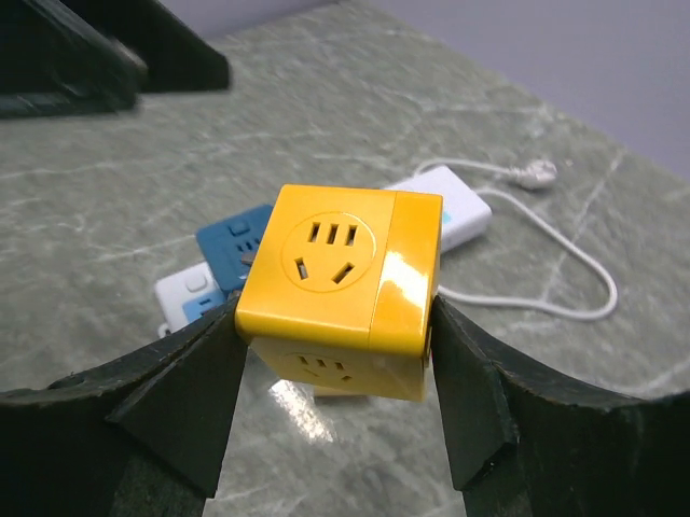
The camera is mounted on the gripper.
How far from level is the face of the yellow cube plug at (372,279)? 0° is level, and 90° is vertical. 11°
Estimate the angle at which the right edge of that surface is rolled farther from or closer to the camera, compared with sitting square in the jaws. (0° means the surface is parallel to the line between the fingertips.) 6° closer to the camera
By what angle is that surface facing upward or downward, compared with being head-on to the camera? 30° upward
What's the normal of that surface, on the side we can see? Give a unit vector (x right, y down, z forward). (-0.13, -0.54, -0.83)
